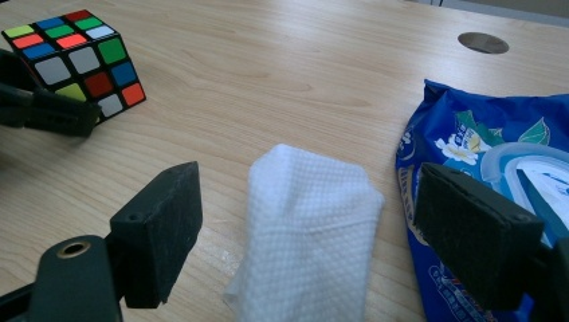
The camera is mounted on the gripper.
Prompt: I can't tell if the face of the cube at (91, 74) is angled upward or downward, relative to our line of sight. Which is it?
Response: Down.

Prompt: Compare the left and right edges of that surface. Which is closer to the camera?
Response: Left.

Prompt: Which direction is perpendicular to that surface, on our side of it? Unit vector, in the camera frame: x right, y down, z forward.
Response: (0.73, 0.50, -0.46)

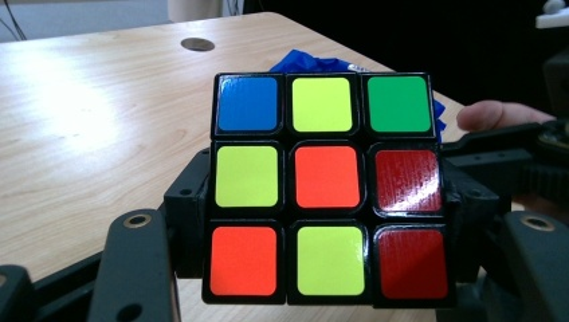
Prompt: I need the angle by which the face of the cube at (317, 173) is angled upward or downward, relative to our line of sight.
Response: 8° up.

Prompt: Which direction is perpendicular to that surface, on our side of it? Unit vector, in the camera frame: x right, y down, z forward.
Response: (-0.04, -0.19, -0.98)

